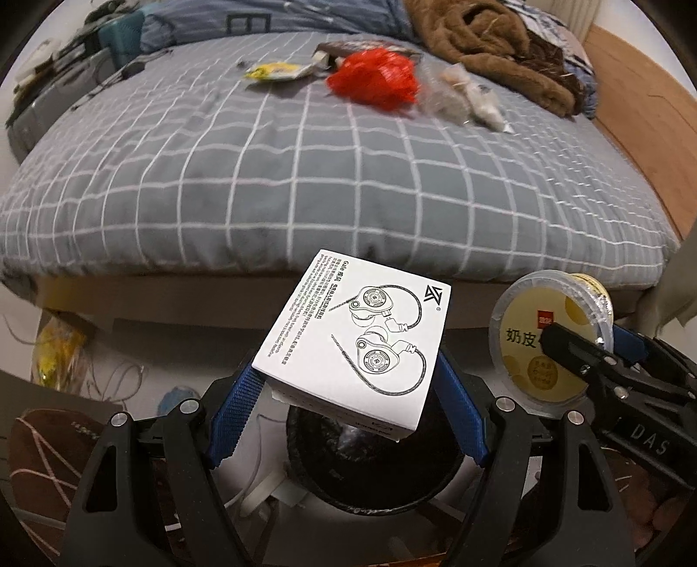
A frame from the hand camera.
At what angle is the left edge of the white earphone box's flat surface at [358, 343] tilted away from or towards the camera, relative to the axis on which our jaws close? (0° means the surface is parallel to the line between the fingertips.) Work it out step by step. Normal (right, down, forward): [-0.01, -0.60, -0.80]
Line between the fingertips: [1.00, 0.01, 0.02]
Result: Away by 2 degrees
